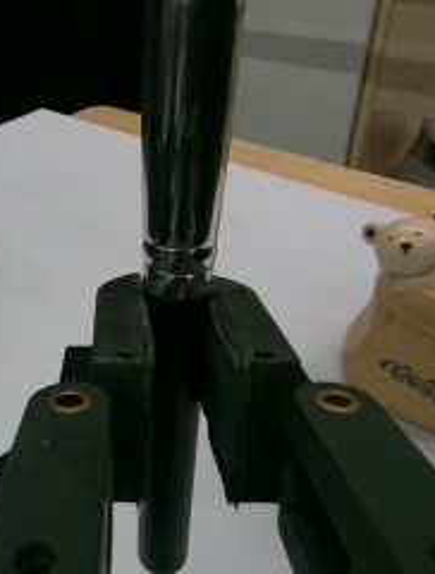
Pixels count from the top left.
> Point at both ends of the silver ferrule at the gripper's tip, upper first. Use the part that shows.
191,0 and 178,298
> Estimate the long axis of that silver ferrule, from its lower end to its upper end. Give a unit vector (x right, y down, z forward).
[0.08, -0.85, -0.52]
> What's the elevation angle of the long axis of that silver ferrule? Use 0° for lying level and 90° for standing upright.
84°
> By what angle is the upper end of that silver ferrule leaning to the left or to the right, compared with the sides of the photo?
right by 3°
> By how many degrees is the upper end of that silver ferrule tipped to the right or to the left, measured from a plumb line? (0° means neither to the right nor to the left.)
right by 2°
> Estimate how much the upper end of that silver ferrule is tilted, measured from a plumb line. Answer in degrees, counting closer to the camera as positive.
-6
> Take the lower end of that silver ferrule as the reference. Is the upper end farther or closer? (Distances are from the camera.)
closer
